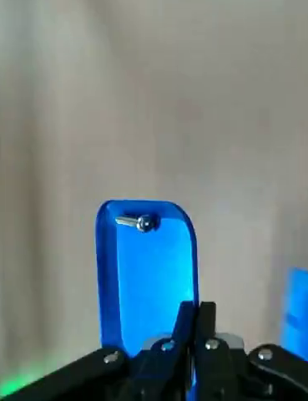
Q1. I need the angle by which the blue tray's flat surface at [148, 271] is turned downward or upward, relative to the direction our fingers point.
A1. 1° up.

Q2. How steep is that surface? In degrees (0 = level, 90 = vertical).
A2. 10°.

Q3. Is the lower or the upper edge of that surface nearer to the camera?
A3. Upper.

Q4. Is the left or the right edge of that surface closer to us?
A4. Right.

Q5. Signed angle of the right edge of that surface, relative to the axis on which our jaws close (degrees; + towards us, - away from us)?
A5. 26

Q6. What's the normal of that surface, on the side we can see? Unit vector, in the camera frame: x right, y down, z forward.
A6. (-0.60, 0.08, -0.79)

